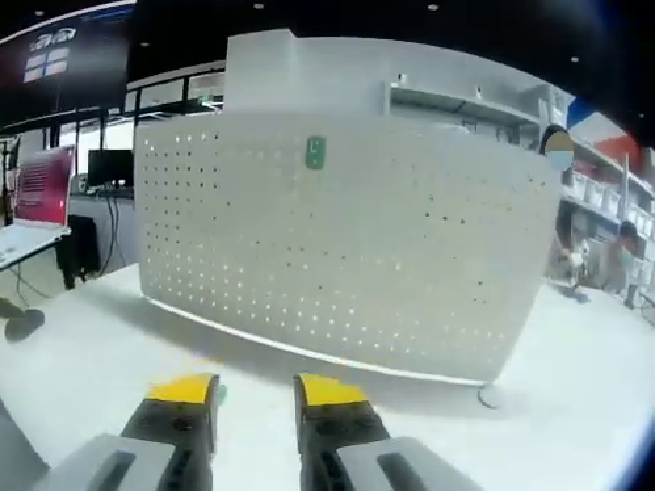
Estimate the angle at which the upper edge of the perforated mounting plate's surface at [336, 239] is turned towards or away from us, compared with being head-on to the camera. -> 14° towards us
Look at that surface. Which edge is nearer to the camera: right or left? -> The right edge
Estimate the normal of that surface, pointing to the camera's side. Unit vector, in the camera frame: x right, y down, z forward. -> (-0.18, 0.25, -0.95)
